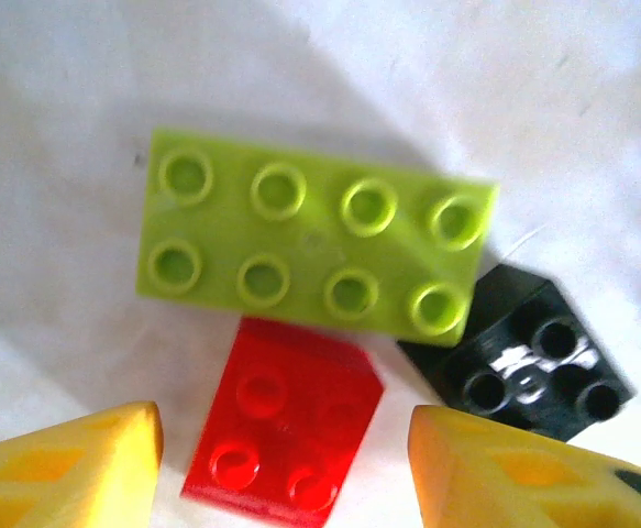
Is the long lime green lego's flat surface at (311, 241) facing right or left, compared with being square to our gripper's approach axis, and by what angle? 1° right.
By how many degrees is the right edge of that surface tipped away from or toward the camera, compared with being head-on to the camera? 4° away.
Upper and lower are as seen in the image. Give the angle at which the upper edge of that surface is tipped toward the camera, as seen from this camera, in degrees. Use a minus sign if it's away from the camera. 6
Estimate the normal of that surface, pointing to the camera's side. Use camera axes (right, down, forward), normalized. [0.10, 0.16, -0.98]
